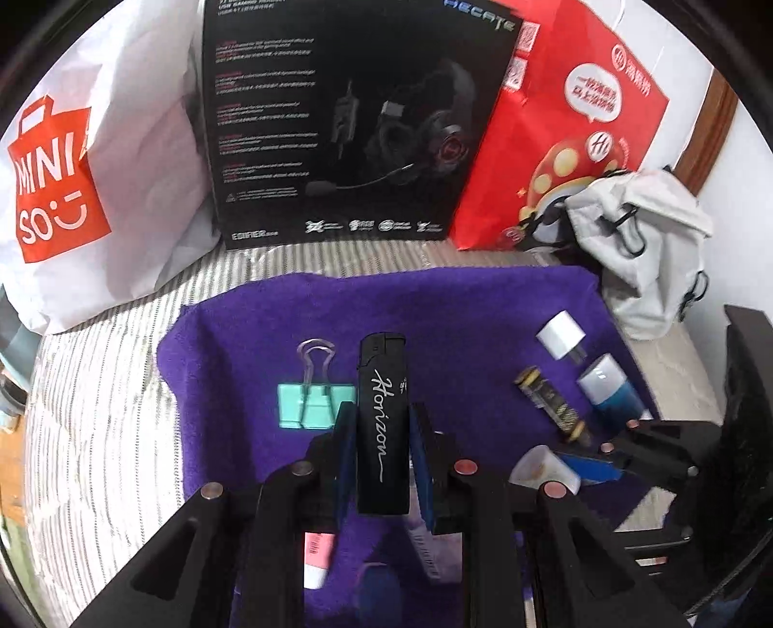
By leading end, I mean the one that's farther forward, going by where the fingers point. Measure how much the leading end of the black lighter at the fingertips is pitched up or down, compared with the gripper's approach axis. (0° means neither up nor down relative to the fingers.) up by 47 degrees
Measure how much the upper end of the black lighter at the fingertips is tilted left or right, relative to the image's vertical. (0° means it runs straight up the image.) 0 degrees
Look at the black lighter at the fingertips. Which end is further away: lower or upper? upper
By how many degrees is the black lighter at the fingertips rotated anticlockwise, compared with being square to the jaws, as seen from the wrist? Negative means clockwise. 0
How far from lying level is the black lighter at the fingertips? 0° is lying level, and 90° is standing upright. 5 degrees
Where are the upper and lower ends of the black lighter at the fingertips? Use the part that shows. (x=382, y=332) and (x=382, y=514)
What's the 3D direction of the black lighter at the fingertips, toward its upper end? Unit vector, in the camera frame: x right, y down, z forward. (-0.01, -0.85, 0.52)
